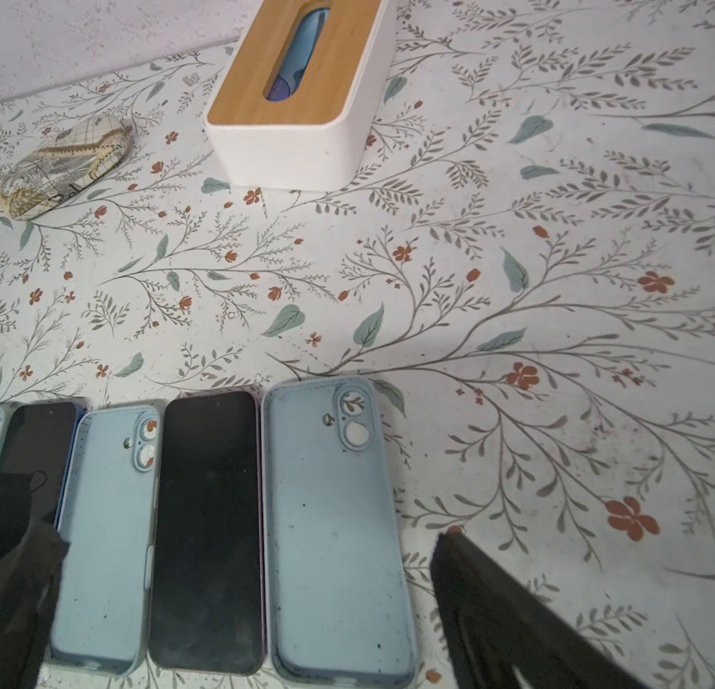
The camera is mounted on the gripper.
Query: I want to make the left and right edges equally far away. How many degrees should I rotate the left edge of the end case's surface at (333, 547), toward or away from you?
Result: Turn it toward me by 8 degrees
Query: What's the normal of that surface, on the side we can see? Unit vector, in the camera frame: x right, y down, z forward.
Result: [-0.07, -0.39, -0.92]
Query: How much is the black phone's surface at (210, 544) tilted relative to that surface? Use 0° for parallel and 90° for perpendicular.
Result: 2 degrees
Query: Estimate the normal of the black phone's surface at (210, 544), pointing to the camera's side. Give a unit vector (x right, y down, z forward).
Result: [-0.06, -0.37, -0.93]
